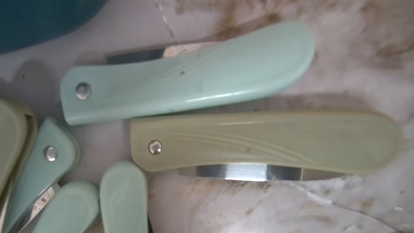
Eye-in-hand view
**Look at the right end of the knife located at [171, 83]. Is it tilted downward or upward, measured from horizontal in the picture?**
up

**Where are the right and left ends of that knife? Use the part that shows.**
[313, 58] and [60, 103]

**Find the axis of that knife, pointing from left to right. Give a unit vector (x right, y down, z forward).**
(0.97, -0.10, 0.21)

